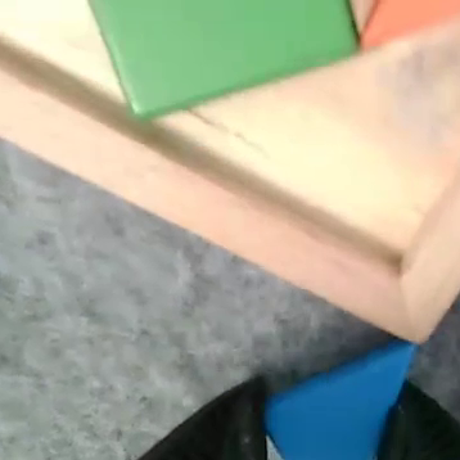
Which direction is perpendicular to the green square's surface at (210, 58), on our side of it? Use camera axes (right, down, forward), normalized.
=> [-0.15, 0.31, -0.94]
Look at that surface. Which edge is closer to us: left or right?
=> right
